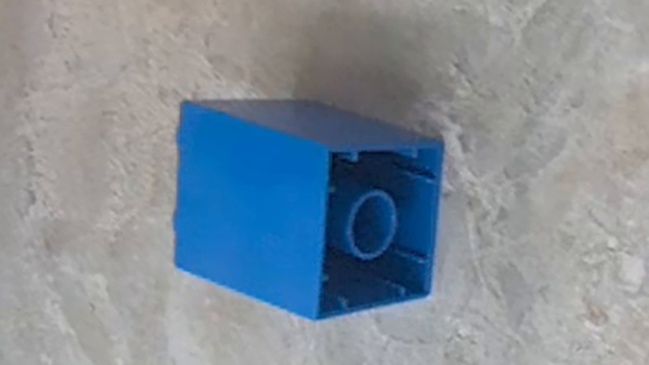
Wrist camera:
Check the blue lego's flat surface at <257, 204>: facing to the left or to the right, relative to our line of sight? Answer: Left.
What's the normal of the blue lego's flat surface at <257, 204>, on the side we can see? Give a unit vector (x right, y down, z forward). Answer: [-0.72, 0.07, -0.69]
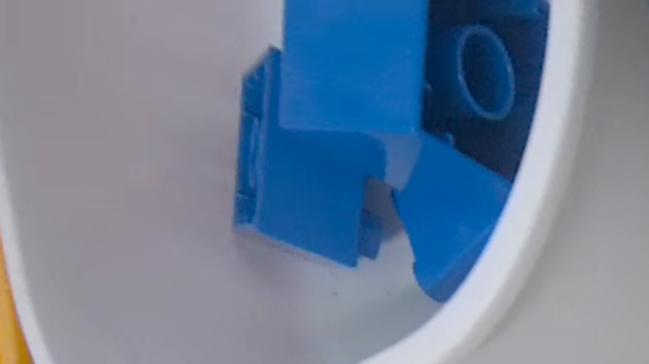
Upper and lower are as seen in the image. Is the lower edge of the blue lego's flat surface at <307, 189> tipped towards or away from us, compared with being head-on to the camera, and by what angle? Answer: 4° towards.
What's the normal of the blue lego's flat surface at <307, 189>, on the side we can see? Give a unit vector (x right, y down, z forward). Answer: [0.13, -0.08, -0.99]
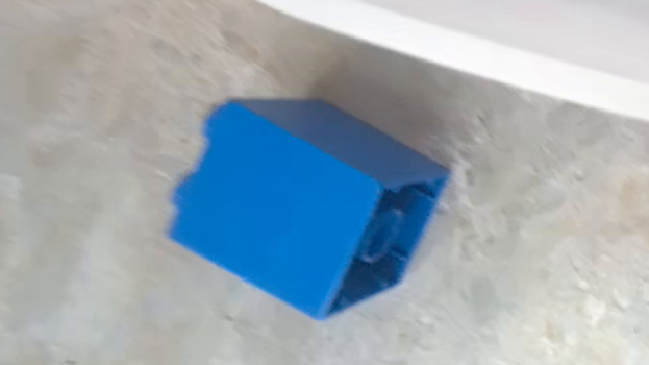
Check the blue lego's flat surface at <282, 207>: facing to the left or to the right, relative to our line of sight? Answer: Left.
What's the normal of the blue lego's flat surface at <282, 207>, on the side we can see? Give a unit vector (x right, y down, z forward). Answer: [-0.54, 0.09, -0.84]
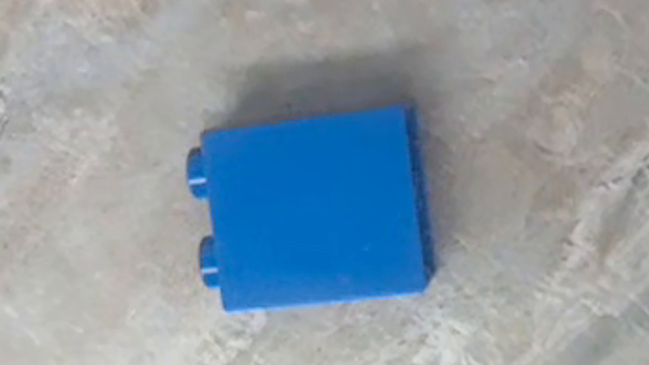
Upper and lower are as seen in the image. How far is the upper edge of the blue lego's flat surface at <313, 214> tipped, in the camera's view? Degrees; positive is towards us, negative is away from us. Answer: 8
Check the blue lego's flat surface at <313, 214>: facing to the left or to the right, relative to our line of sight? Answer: Left.
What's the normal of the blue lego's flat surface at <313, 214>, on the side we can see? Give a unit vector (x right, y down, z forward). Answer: [-0.23, 0.12, -0.97]
